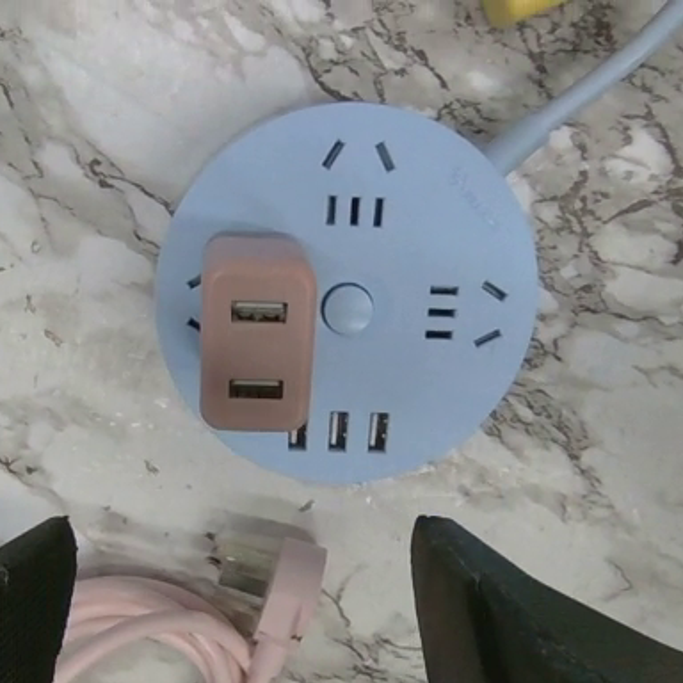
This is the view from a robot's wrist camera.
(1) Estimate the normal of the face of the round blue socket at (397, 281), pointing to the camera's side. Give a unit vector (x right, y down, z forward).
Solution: [0.11, 0.26, -0.96]
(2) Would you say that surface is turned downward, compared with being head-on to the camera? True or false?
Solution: True
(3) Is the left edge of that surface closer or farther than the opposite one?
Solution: Closer
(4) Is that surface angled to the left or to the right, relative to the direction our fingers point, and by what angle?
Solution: 2° to the right
